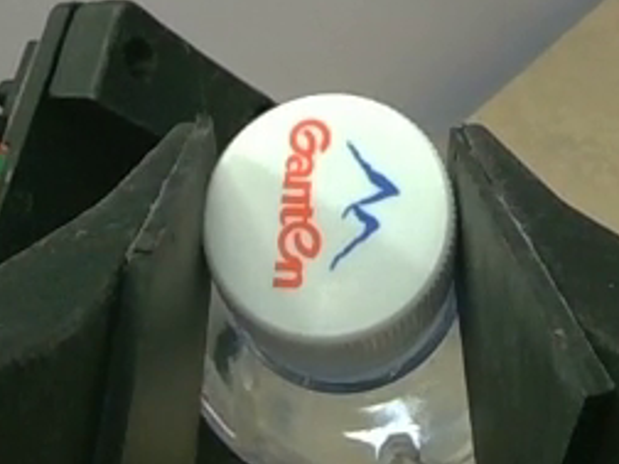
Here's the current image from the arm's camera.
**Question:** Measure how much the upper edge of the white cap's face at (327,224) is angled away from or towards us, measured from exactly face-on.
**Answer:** Away by 19°.

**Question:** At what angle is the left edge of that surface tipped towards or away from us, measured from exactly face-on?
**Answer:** Away by 4°.

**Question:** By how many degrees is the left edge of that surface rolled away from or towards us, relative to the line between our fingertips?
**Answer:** Away by 3°.

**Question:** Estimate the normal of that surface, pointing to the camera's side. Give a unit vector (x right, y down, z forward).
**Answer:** x=-0.08, y=-0.32, z=-0.94

